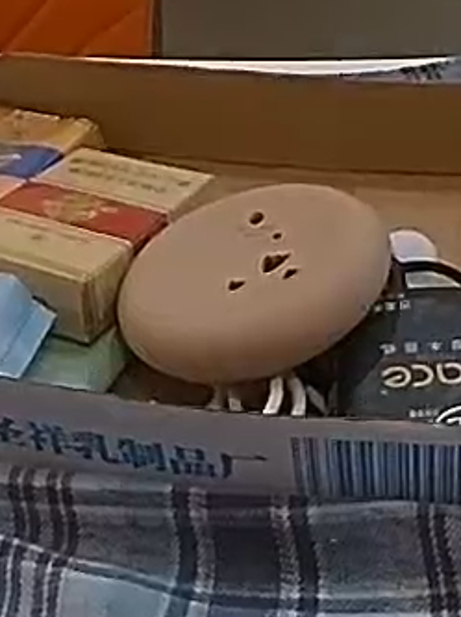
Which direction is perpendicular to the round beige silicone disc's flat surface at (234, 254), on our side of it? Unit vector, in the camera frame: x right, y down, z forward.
x=-0.33, y=-0.73, z=-0.60
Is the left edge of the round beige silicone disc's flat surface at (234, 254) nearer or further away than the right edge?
Further away
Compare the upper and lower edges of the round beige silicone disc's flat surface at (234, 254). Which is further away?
Upper
